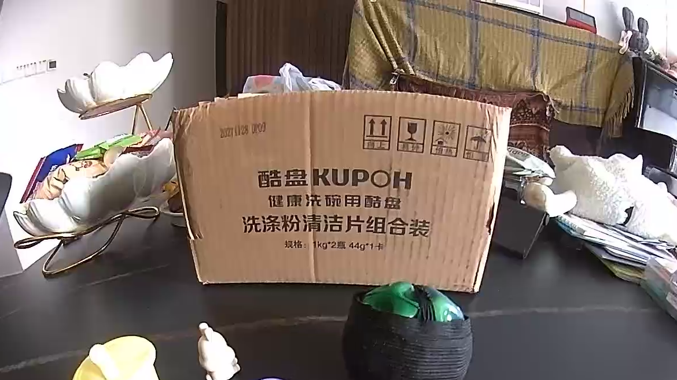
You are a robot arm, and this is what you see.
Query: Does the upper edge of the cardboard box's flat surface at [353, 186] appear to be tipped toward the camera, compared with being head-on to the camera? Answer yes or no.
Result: Yes
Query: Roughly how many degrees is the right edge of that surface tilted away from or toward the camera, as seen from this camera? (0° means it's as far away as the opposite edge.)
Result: Toward by 5 degrees
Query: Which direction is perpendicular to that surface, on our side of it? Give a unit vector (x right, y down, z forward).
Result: [-0.12, 0.27, -0.96]
